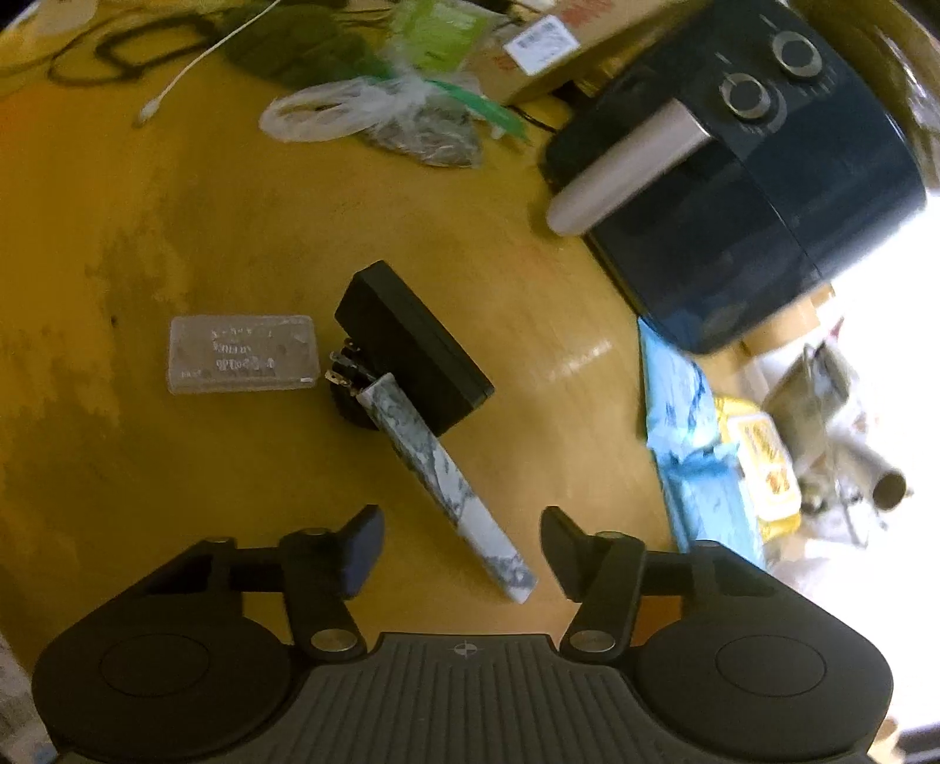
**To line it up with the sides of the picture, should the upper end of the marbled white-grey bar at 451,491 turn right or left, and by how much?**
Turn it 36 degrees right

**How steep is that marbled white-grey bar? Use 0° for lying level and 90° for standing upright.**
13 degrees

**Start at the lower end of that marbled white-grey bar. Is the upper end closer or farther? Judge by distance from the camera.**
Closer

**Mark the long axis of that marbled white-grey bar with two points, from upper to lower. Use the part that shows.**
374,381 and 530,597

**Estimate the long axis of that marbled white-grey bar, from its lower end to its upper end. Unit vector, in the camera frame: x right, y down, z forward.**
x=-0.53, y=-0.83, z=-0.20

